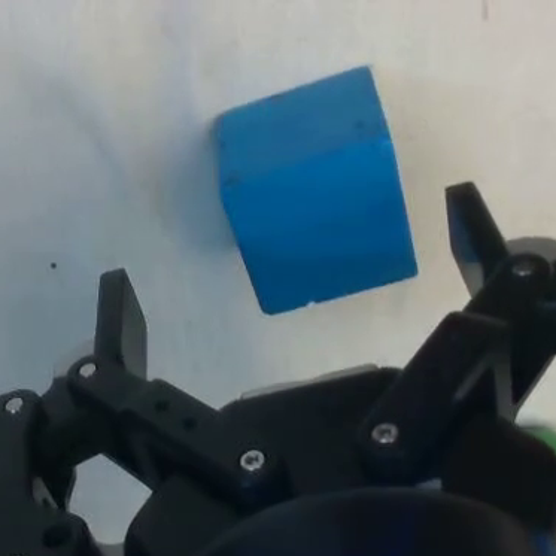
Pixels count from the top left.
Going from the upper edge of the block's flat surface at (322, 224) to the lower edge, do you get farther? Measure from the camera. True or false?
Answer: true
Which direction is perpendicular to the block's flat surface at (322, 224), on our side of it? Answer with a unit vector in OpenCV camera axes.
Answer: x=0.01, y=0.55, z=-0.84
